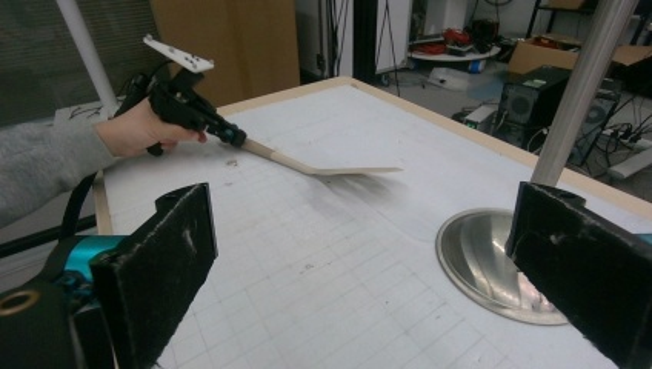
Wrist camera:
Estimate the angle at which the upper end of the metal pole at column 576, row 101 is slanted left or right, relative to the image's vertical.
23° right
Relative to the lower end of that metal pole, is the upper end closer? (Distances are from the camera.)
Yep
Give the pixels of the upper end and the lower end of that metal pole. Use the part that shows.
column 619, row 0 and column 542, row 185
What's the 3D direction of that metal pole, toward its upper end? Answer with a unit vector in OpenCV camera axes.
x=-0.02, y=-0.83, z=-0.55
